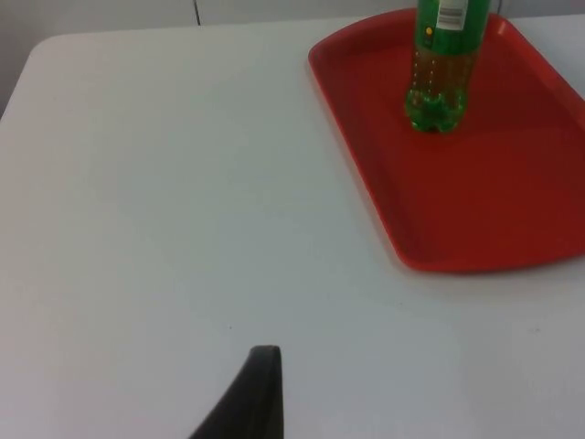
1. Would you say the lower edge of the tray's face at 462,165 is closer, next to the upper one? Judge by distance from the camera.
Yes
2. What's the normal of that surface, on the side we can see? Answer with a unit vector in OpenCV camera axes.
(-0.04, -0.66, -0.75)
